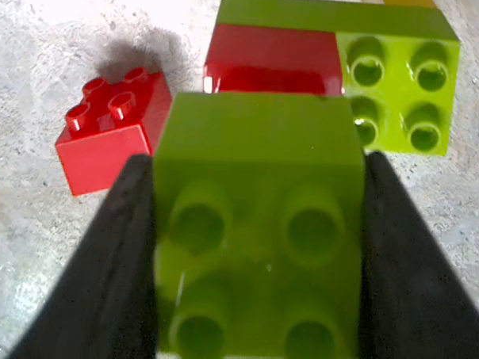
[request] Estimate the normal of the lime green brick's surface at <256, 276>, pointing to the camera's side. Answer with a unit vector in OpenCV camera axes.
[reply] x=-0.03, y=0.36, z=-0.93
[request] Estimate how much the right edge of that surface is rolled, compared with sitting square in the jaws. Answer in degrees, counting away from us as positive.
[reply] -1
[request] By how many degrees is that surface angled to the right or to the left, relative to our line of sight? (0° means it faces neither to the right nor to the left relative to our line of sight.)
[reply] 0 degrees
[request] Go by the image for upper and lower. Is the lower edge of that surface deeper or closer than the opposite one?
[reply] deeper
